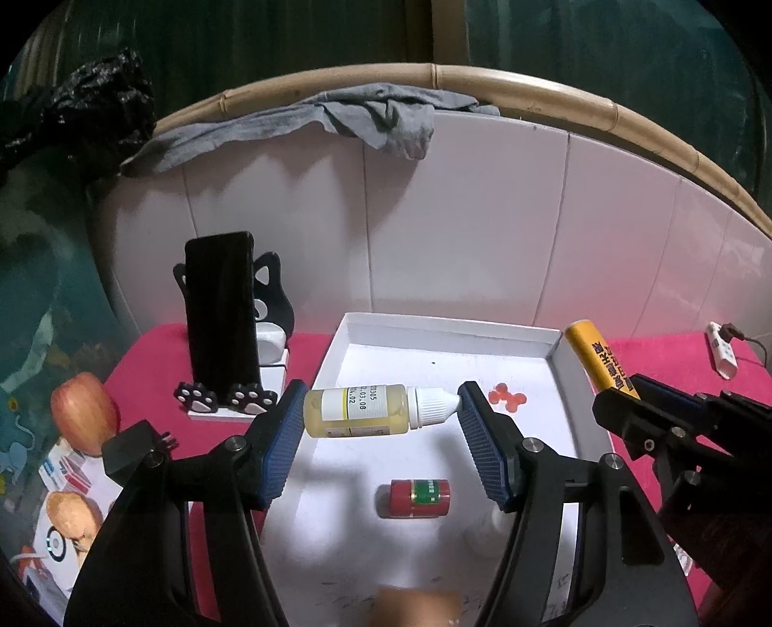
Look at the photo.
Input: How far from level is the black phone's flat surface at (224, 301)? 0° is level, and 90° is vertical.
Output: 56 degrees
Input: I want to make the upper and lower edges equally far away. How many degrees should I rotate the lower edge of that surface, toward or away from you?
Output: 0 degrees
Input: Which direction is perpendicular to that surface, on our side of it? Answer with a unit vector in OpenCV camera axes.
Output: x=0.09, y=0.04, z=-1.00
